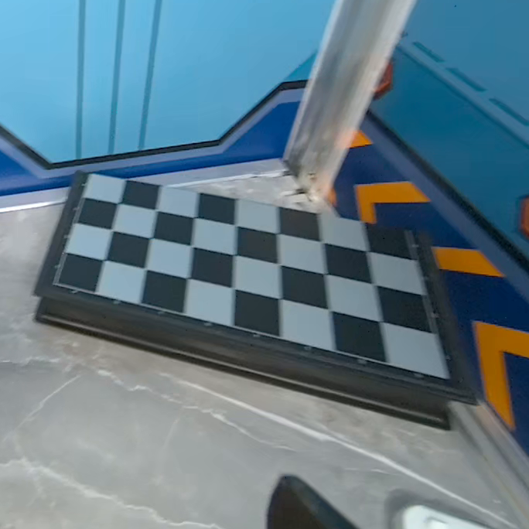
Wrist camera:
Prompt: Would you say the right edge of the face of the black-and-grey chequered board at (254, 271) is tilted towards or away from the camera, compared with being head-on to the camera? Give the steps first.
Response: Normal (right, down, forward): (0.26, -0.66, -0.71)
Result: Away from the camera

